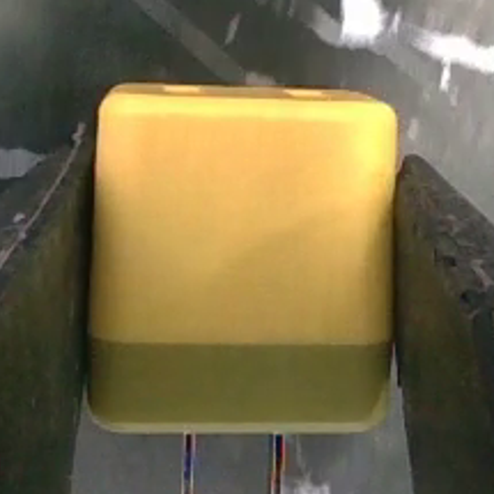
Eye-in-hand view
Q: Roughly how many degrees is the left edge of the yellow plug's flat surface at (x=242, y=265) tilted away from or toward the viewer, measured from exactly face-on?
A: 2° toward
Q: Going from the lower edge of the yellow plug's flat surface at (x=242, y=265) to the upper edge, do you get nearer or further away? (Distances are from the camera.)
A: nearer
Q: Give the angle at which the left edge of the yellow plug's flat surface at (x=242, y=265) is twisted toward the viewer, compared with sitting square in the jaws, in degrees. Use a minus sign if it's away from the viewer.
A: 3
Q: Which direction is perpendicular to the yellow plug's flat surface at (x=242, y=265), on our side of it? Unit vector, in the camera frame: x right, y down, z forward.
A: x=0.04, y=0.19, z=-0.98
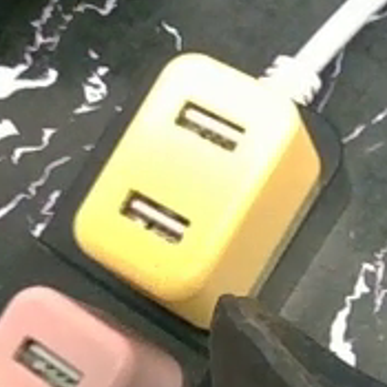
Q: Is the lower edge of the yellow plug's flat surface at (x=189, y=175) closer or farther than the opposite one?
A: closer
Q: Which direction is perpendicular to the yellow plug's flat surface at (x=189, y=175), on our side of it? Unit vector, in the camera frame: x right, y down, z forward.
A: x=-0.18, y=-0.23, z=-0.96
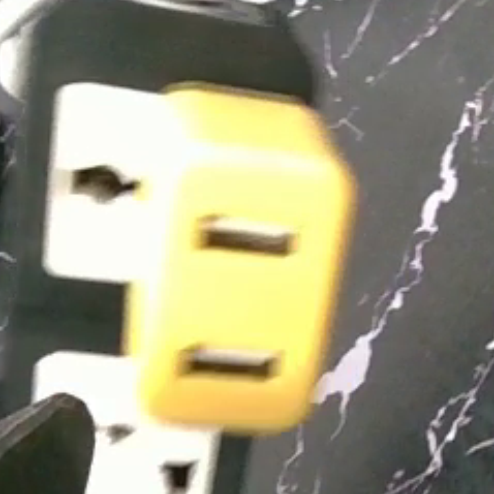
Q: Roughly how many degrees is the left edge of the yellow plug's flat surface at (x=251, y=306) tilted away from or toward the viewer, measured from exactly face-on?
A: 0°
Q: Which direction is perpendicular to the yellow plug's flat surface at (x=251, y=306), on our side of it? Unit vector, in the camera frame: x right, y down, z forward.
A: x=0.00, y=0.31, z=-0.95
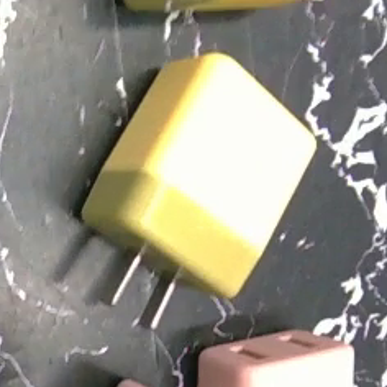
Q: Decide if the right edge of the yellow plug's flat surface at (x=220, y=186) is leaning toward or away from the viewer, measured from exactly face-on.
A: away
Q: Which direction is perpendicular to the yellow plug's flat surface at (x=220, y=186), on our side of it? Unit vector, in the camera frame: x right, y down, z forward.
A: x=0.61, y=0.02, z=-0.79
